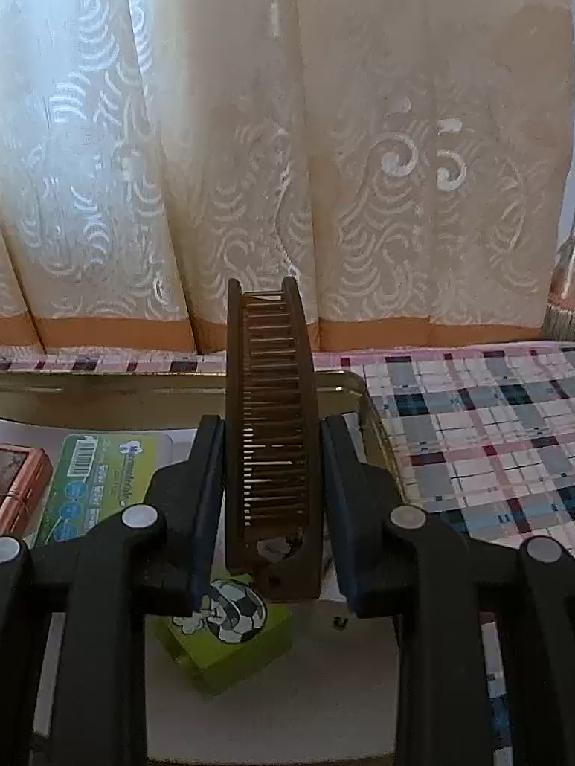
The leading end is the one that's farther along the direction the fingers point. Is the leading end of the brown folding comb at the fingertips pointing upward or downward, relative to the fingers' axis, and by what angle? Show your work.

Ends: upper (x=266, y=278); lower (x=276, y=601)
Axis, lower to upper (right, down, forward): [-0.05, -0.85, 0.53]
Fingers: [-0.04, -0.40, 0.91]
Result: up by 34 degrees

